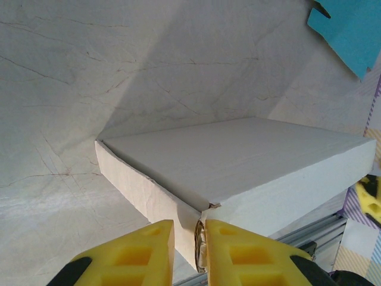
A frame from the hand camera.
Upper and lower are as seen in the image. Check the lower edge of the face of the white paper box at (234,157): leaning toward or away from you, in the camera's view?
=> Toward me
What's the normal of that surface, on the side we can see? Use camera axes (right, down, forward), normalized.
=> [0.00, -0.96, -0.29]
